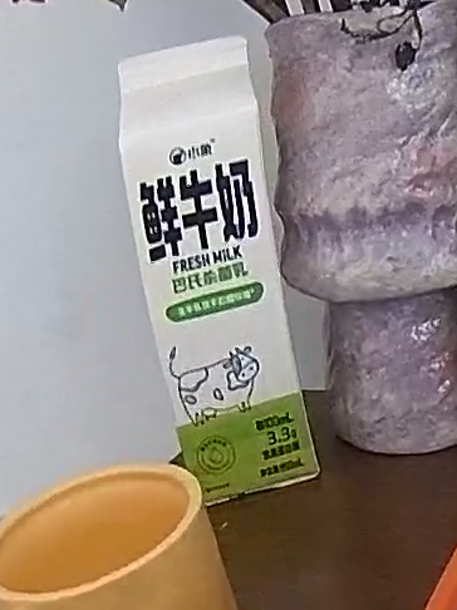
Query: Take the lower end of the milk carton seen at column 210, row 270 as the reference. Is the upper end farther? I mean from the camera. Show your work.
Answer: Ends: upper column 183, row 45; lower column 258, row 493
Axis, lower to upper (right, down, forward): [-0.21, -0.96, -0.21]
Result: no
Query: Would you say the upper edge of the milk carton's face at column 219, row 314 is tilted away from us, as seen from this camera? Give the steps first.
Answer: Normal (right, down, forward): [0.04, 0.22, -0.97]
Result: no
